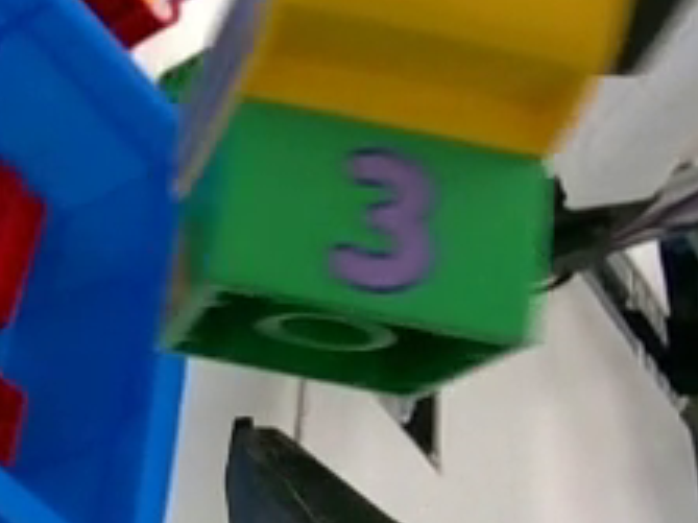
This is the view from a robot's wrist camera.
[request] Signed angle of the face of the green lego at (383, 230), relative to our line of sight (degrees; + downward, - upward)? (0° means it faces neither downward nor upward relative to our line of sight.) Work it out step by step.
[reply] Normal (right, down, forward): x=0.29, y=-0.25, z=-0.92
Result: -17
